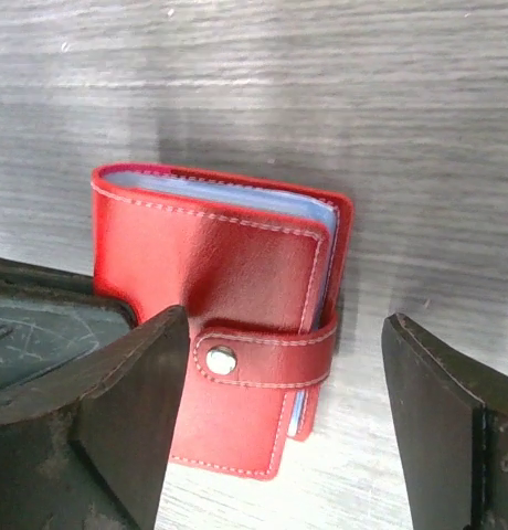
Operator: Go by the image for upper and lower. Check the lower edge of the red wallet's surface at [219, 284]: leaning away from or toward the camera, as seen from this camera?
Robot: away
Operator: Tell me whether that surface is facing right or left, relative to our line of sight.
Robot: left
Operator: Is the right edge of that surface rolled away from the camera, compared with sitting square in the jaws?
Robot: no
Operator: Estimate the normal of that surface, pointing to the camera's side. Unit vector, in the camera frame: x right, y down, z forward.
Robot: x=-0.28, y=0.34, z=-0.90
